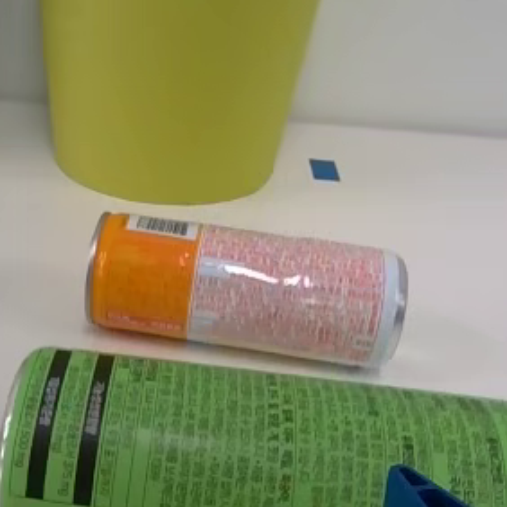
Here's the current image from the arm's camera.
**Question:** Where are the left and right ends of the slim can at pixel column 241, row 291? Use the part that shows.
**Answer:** column 88, row 265 and column 403, row 320

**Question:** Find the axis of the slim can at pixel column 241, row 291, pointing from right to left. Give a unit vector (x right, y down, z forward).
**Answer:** x=-0.98, y=-0.17, z=-0.03

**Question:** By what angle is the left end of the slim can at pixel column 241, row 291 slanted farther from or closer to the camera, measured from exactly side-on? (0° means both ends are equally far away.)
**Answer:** Closer by 1 degree.

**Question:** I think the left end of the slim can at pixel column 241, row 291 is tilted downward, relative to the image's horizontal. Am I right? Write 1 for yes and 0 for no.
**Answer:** 0

